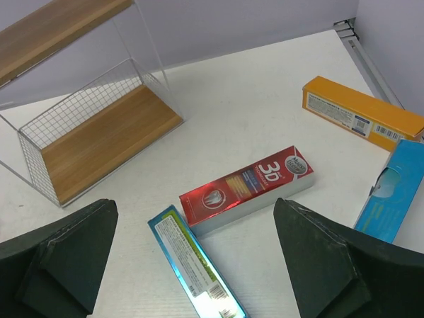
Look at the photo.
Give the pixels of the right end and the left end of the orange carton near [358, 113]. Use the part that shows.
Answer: [422, 141] and [303, 88]
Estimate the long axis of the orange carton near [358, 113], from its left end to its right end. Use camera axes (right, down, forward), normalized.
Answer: (0.64, 0.52, -0.57)
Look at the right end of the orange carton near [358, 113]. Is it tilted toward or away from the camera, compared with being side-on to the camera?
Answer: toward
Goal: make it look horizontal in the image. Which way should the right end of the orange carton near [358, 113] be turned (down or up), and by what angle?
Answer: turn it 24° up
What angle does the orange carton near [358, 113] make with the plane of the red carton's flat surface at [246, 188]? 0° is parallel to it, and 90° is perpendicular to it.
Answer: 2°
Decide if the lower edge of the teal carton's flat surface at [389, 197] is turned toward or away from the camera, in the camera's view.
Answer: toward
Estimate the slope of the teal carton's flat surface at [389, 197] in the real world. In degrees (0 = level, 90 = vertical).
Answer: 4°
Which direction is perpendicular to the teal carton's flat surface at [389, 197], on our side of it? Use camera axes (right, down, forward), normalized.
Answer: (-0.17, -0.54, -0.82)
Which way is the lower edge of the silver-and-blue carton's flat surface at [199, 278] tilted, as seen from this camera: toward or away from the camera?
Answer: toward
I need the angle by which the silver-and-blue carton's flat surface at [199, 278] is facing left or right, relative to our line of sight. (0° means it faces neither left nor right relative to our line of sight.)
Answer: 15° left
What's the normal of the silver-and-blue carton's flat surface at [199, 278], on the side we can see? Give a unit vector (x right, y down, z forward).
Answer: (-0.22, -0.57, -0.79)
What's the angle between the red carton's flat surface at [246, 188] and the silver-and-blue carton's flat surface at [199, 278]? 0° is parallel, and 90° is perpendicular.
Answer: 2°
